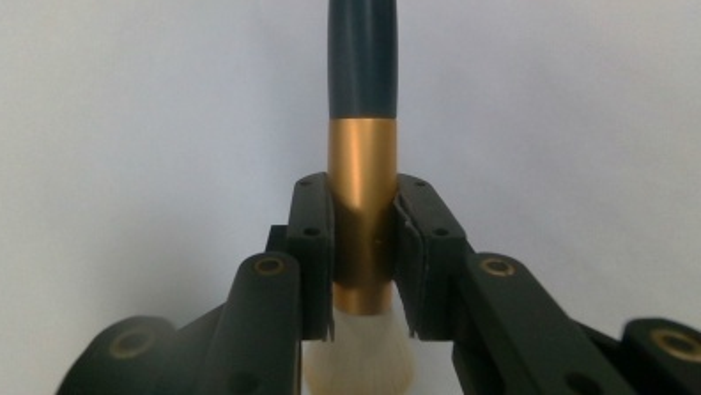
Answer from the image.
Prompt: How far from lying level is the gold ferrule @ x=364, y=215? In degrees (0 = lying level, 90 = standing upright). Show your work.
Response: Ends: upper x=364, y=119; lower x=363, y=314
Axis, lower to upper (right, down, forward): x=-0.01, y=-0.96, z=-0.29
Up: x=-0.05, y=-0.32, z=-0.95
Result: 36 deg

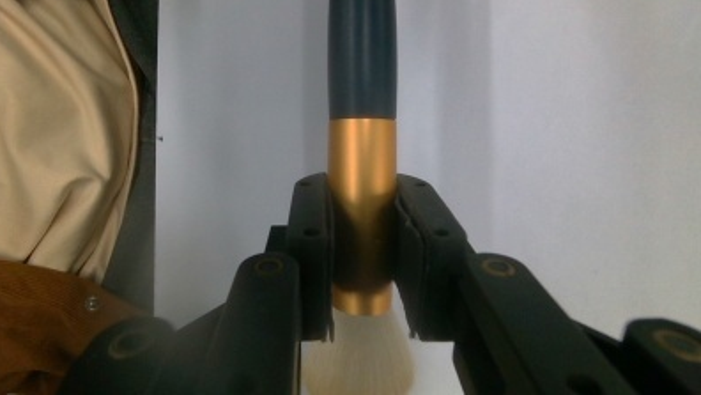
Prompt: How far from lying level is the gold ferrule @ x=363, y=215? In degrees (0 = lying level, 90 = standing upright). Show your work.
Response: Ends: upper x=366, y=119; lower x=359, y=314
Axis, lower to upper (right, down, forward): x=0.04, y=-0.99, z=-0.13
Up: x=-0.07, y=0.07, z=-0.99
Result: 3 deg

